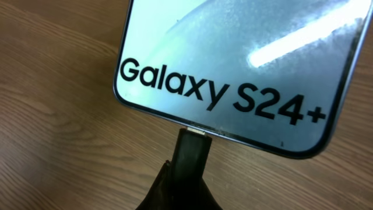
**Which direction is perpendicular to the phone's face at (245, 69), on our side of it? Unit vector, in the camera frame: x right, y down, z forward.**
(-0.18, 0.03, -0.98)

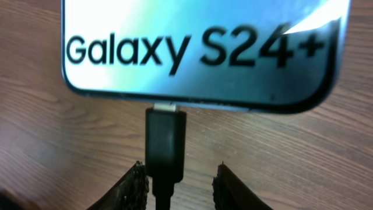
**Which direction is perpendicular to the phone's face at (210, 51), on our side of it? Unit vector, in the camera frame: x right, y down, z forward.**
(-0.34, 0.04, -0.94)

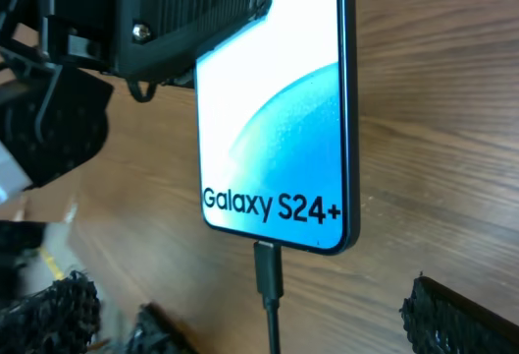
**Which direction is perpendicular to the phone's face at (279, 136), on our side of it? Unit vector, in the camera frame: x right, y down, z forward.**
(-0.70, 0.07, -0.71)

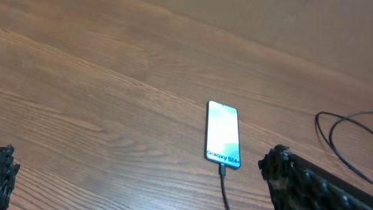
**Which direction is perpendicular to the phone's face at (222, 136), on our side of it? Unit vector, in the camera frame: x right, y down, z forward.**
(0.35, -0.57, -0.74)

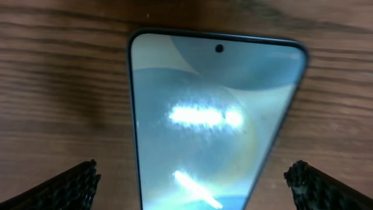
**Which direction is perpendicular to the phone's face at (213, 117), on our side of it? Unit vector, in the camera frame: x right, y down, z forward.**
(-0.03, 0.51, -0.86)

